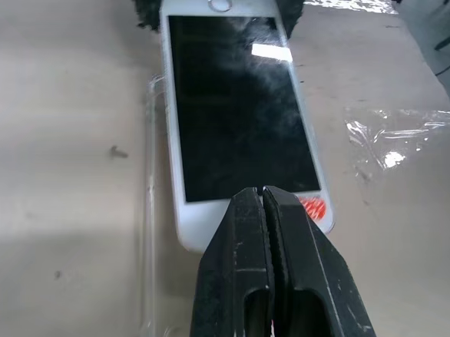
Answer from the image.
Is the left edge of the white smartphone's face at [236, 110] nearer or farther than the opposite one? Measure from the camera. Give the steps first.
Normal (right, down, forward): [0.15, -0.42, -0.90]
Result: Nearer

